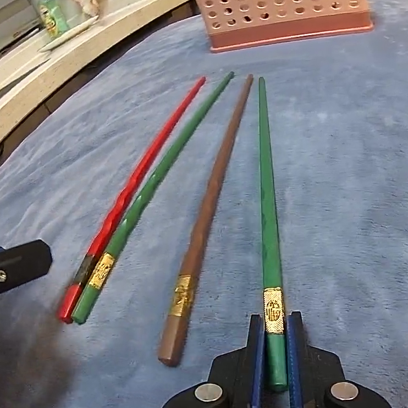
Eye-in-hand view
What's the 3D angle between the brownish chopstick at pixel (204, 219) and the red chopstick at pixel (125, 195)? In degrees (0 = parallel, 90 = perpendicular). 5°
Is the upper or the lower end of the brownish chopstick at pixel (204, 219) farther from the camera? the upper end
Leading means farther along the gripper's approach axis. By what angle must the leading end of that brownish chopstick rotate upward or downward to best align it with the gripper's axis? turn it downward by 38°
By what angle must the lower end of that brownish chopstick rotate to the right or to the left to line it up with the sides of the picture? turn it to the right by 16°
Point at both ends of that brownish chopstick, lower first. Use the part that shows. (167, 365) and (251, 75)
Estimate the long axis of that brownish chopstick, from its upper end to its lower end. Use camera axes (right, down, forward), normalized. [-0.22, 0.72, -0.66]
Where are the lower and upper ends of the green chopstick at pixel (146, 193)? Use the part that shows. (76, 323) and (232, 71)
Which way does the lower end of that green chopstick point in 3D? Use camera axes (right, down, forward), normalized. [-0.36, 0.72, -0.59]
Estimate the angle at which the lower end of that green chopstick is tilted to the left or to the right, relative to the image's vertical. to the left by 32°
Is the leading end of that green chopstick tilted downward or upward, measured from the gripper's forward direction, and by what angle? upward by 39°
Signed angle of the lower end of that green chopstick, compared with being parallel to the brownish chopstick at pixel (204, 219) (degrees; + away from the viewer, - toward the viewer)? 6
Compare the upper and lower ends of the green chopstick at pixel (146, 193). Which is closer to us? the lower end
